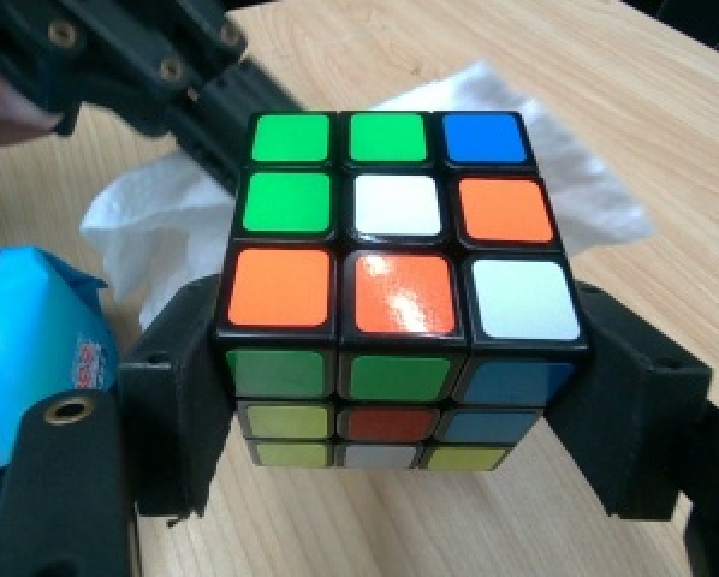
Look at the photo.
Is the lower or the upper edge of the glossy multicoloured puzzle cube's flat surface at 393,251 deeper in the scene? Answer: The upper edge.
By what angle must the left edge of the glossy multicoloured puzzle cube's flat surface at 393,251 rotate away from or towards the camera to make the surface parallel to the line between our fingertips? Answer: 0 degrees.
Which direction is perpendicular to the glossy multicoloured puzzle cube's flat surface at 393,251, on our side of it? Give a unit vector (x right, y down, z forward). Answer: [0.05, -0.58, -0.81]
